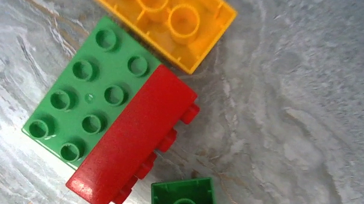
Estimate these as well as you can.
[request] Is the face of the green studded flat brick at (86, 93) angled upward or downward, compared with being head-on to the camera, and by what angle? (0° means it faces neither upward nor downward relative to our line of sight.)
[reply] up by 3 degrees
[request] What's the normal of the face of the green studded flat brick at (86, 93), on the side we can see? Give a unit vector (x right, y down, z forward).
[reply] (-0.03, -0.03, -1.00)
